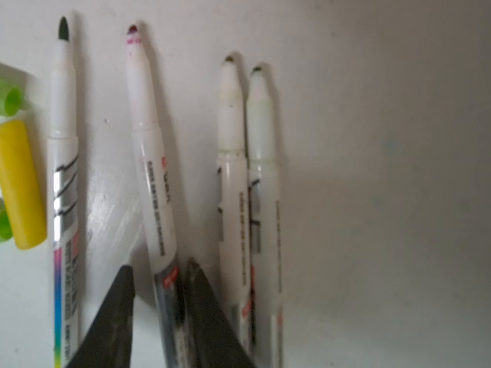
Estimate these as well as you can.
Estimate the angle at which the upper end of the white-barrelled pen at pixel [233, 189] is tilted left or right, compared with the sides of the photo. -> left by 1 degree
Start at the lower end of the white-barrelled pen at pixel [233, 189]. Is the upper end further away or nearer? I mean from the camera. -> nearer
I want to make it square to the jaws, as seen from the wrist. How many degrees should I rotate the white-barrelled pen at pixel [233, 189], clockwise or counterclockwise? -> turn it clockwise by 3 degrees
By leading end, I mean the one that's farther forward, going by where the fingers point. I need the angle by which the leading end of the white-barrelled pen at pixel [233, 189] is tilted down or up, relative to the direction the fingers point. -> up by 68 degrees
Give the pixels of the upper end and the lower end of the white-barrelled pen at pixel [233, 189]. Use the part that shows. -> [230, 56] and [236, 350]
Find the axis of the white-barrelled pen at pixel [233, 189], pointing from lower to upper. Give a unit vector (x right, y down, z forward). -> (0.01, -0.96, -0.27)
